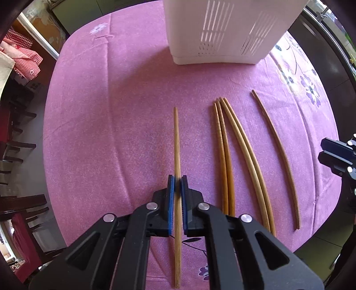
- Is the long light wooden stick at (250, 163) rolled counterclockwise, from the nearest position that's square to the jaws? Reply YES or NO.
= YES
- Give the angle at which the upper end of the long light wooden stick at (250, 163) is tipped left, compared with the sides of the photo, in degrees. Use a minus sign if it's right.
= 19
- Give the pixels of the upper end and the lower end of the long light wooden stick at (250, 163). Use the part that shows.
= (220, 98) and (267, 232)
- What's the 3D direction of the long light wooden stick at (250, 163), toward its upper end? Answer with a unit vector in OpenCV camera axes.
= [-0.38, -0.92, 0.12]
